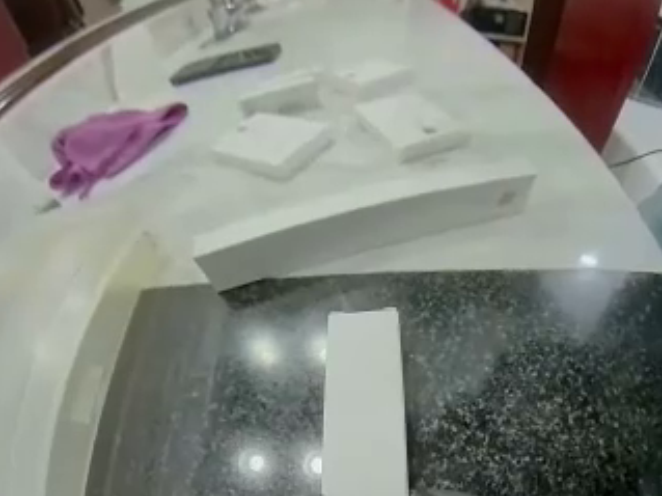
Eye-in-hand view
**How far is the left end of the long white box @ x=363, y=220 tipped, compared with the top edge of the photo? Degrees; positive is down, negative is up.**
14

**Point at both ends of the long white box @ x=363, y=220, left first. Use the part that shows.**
x=199, y=270 and x=536, y=183

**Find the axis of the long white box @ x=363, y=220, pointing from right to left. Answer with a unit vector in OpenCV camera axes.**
(-0.96, 0.28, -0.06)

